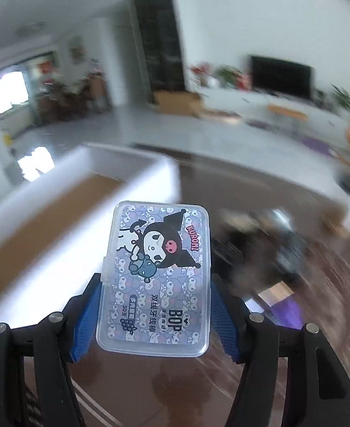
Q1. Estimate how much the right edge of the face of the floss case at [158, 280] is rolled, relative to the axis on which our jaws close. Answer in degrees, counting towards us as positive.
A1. 1

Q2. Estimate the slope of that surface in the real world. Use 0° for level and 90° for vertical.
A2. 22 degrees

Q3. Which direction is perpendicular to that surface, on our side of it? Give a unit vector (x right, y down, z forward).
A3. x=0.08, y=-0.45, z=-0.89

